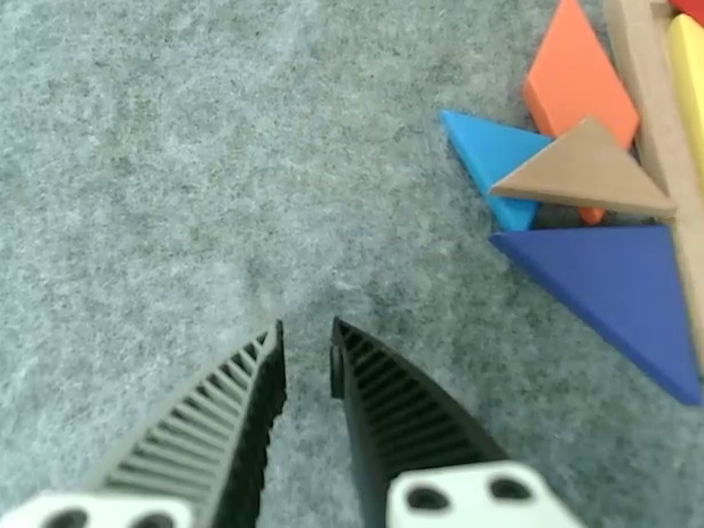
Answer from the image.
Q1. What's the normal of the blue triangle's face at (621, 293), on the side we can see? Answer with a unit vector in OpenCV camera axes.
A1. (0.03, -0.22, -0.97)

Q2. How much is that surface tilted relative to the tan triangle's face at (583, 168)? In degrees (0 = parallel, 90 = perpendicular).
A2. 4°.

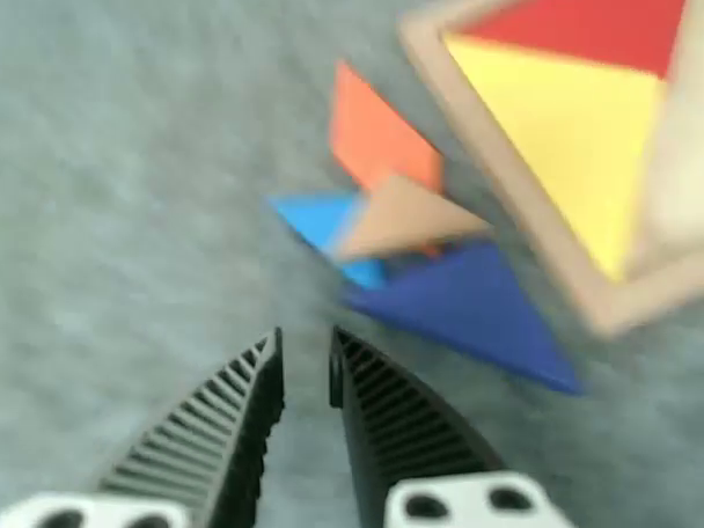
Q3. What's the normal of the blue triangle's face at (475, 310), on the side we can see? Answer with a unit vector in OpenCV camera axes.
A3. (-0.09, -0.30, -0.95)

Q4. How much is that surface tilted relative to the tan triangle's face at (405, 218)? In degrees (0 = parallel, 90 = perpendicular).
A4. 4°.

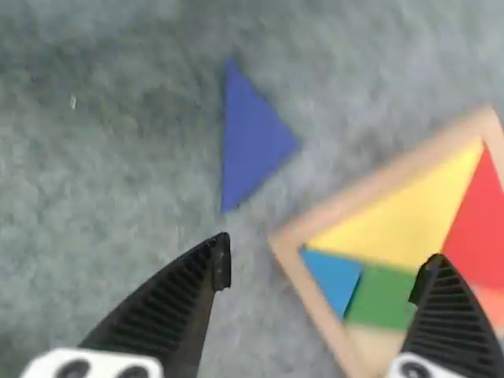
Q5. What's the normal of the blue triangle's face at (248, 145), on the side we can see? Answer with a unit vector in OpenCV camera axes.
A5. (0.07, 0.24, -0.97)

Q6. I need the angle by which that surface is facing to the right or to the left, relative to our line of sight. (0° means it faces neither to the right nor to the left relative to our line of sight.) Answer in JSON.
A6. {"direction": "right", "degrees": 4}

